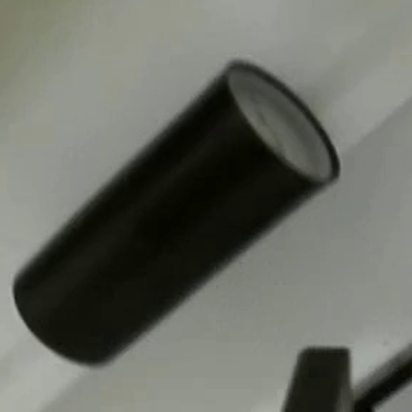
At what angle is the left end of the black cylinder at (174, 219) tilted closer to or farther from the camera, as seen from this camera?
29° farther
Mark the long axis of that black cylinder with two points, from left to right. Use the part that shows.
(43, 343) and (299, 100)
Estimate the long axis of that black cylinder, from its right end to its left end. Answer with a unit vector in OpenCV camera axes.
[-0.65, 0.62, 0.44]
